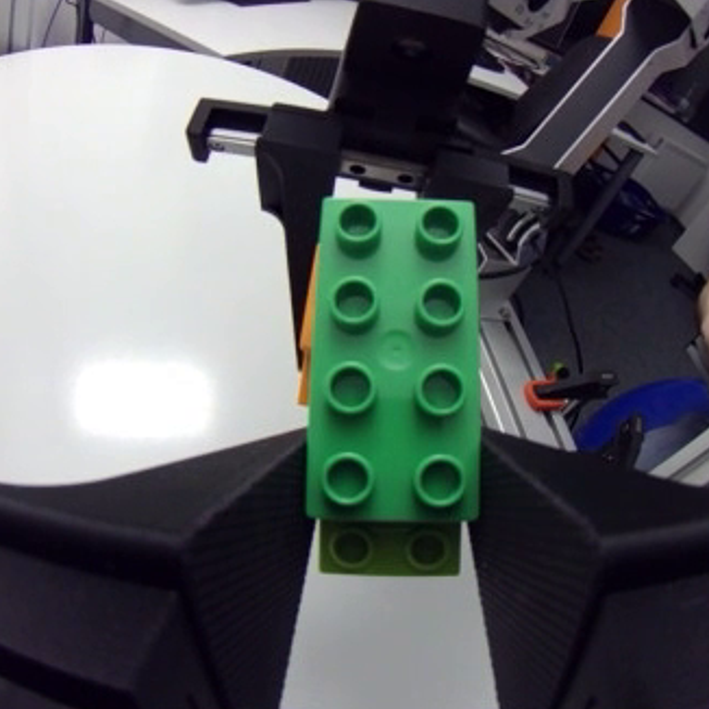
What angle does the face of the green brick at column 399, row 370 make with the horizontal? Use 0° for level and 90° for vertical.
35 deg
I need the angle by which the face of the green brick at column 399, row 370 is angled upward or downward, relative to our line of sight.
9 deg upward
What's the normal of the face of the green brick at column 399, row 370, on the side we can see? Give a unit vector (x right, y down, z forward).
x=-0.08, y=-0.18, z=-0.98
